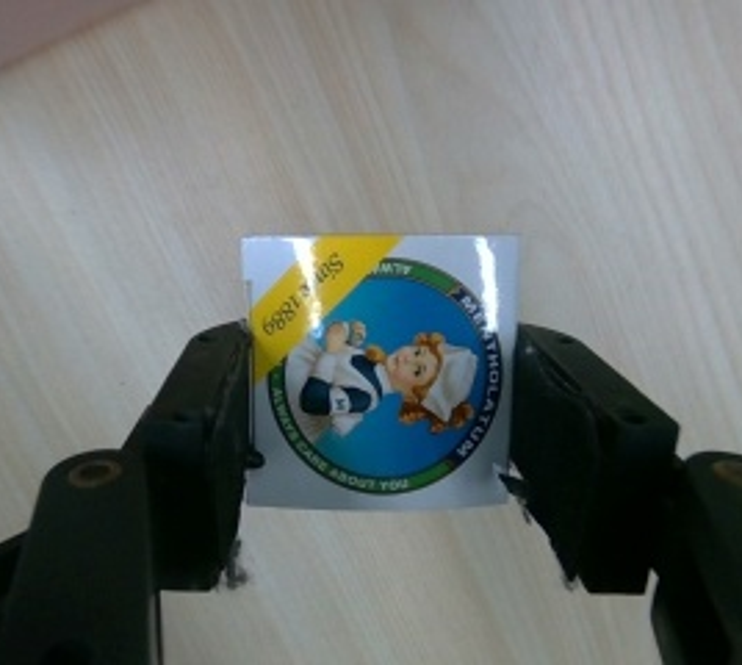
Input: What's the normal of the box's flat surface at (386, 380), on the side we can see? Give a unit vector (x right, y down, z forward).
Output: (0.02, 0.08, -1.00)
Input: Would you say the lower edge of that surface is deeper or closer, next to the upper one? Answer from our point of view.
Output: deeper
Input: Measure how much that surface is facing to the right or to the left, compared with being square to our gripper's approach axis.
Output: 3° left
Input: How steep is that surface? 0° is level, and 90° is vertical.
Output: 8°
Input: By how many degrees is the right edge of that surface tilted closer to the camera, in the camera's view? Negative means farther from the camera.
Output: -3
